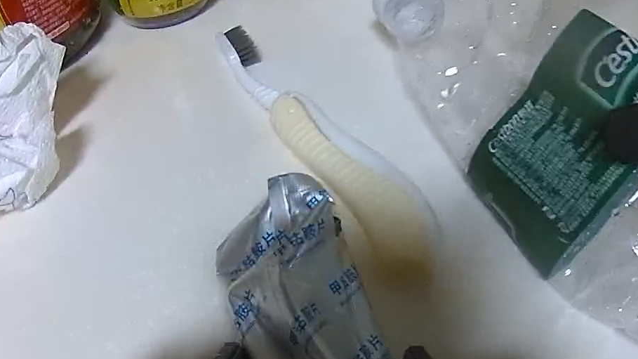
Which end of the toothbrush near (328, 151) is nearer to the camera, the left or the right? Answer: the right end
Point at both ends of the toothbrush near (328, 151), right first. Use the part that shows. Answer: (442, 263) and (212, 41)
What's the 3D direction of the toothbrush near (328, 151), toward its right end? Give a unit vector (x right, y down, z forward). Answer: [0.55, 0.58, -0.60]
